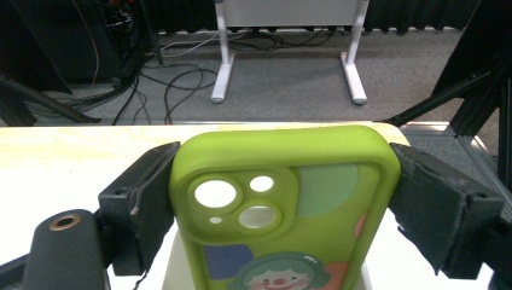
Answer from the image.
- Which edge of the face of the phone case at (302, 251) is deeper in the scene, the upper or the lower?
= lower
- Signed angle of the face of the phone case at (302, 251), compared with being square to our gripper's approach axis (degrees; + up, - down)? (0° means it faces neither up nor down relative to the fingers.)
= -12
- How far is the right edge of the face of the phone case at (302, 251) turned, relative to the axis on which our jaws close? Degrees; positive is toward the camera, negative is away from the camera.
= -5
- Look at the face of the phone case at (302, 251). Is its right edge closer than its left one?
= no
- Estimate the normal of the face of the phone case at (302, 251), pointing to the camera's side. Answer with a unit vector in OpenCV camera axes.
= [0.08, 0.50, -0.86]
